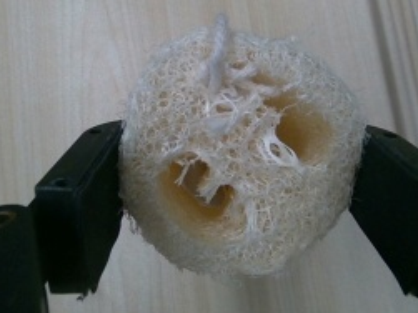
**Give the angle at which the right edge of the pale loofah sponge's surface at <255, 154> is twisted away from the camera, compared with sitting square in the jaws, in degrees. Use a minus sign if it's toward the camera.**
0

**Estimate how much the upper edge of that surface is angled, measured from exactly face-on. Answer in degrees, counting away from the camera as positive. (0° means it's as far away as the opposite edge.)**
-13

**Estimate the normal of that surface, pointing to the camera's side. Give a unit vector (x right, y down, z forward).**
[0.03, 0.23, -0.97]

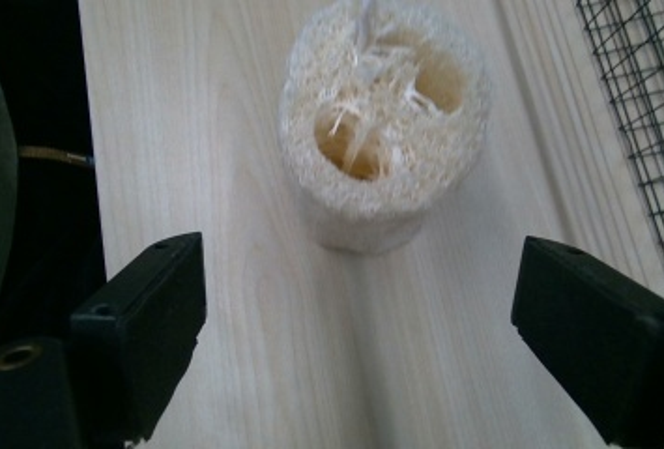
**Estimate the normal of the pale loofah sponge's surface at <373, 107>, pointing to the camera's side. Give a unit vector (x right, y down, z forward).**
[0.10, -0.01, -1.00]

